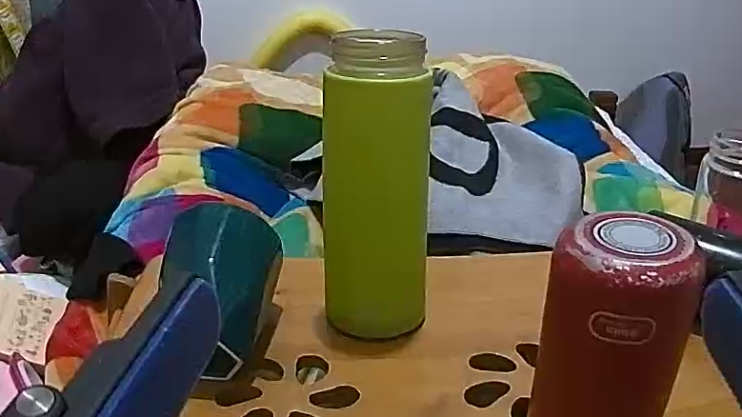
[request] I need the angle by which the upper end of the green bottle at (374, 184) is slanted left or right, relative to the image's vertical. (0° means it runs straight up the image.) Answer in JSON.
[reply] {"direction": "none", "degrees": 0}
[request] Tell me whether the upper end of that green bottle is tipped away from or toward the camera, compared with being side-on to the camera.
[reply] toward
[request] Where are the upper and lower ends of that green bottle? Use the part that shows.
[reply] (375, 29) and (378, 338)
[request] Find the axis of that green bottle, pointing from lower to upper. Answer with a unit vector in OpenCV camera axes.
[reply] [-0.01, -0.92, -0.40]
